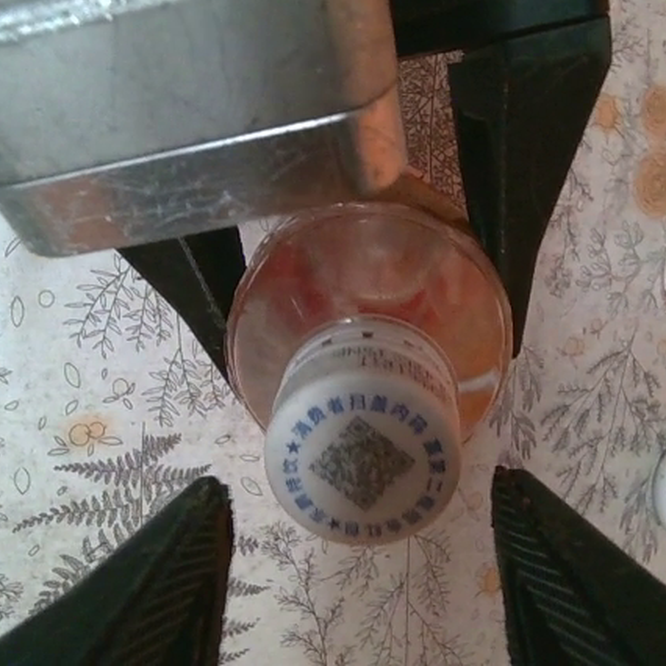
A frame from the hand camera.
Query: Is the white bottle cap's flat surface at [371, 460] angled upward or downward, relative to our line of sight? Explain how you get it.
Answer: Normal (right, down, forward): x=-0.06, y=0.38, z=-0.92
Result: Downward.
